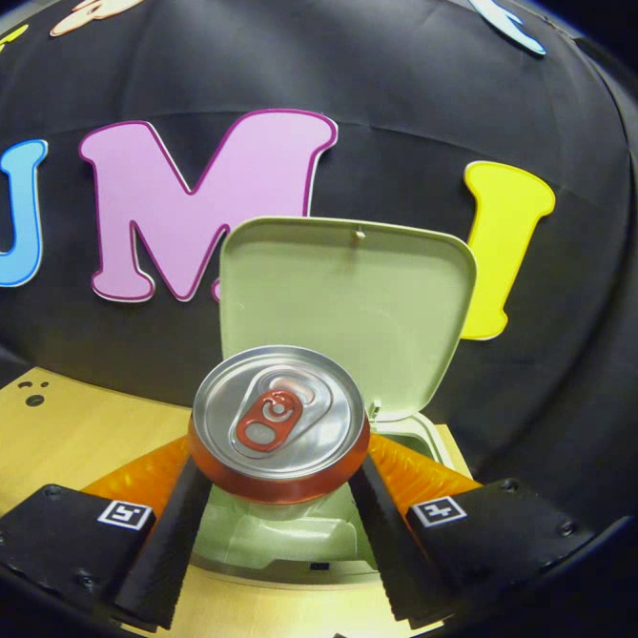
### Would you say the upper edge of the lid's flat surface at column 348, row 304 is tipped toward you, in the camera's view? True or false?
True.

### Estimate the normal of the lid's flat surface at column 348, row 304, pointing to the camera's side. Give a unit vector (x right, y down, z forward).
x=-0.01, y=0.42, z=-0.91

